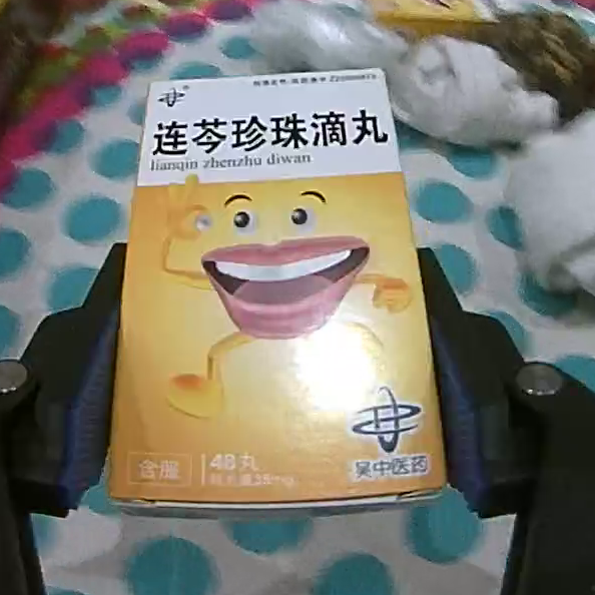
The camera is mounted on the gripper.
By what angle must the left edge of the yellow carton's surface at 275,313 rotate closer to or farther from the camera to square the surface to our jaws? turn it closer to the camera by 5°
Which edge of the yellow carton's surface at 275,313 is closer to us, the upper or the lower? lower
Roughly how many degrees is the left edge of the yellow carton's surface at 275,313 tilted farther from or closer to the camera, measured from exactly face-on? farther by 4°
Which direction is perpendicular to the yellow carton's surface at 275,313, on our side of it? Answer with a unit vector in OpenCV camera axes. x=-0.04, y=-0.32, z=-0.95
